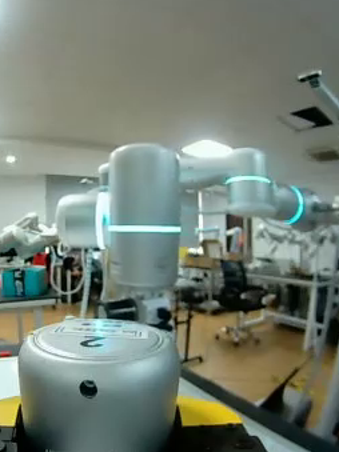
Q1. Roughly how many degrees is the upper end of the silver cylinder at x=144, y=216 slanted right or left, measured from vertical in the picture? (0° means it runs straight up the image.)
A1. 2 deg left.

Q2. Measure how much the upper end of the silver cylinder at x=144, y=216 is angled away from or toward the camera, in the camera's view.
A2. 2 deg away.

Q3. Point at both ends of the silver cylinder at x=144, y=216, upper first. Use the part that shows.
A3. x=140, y=144 and x=145, y=288

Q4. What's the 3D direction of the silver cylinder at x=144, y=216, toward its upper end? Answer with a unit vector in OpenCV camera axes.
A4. (-0.02, -1.00, 0.00)

